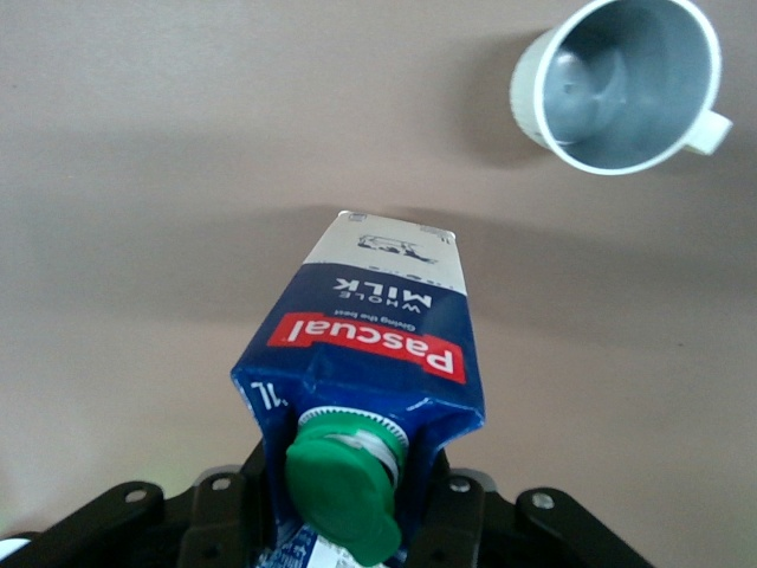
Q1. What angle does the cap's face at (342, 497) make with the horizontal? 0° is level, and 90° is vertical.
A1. 18°.

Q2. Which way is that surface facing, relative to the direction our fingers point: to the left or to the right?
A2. Left.

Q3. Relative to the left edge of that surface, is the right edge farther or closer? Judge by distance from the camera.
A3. Closer.

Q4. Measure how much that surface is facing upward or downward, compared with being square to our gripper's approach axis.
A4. 9° down.

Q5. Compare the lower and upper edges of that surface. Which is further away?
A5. Lower.

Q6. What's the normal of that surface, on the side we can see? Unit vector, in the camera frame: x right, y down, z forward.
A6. x=-0.37, y=0.22, z=-0.90

